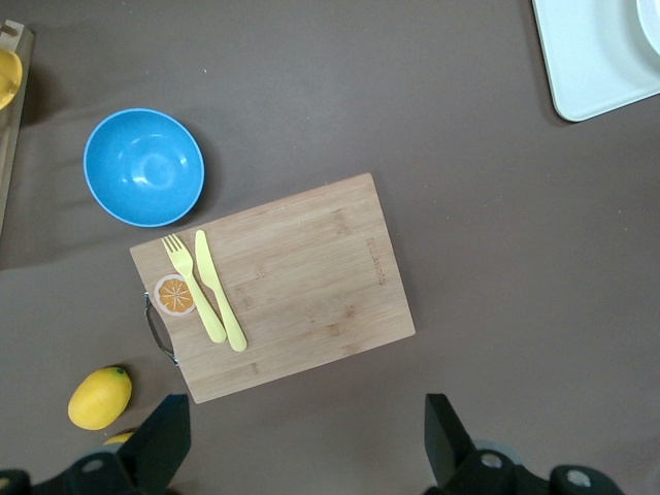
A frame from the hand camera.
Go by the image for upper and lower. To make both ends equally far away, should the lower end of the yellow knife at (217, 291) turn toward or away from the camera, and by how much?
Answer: Turn it 11 degrees toward the camera
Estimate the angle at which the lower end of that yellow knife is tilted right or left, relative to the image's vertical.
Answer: 23 degrees right
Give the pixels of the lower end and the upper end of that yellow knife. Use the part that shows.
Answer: (242, 350) and (192, 232)
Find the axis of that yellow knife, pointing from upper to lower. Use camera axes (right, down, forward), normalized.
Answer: x=0.33, y=0.93, z=0.18
